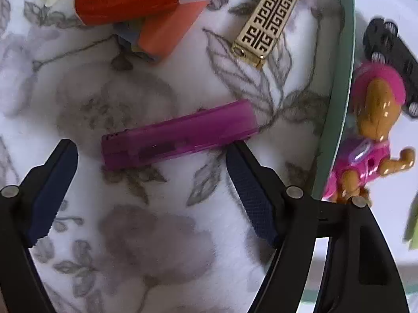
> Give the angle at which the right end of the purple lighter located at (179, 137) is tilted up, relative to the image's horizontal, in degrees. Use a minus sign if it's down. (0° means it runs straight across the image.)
16
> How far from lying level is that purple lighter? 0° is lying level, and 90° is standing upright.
1 degree.
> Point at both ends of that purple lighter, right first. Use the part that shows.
(254, 113) and (102, 156)
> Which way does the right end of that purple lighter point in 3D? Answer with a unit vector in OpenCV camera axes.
[0.96, -0.28, 0.05]
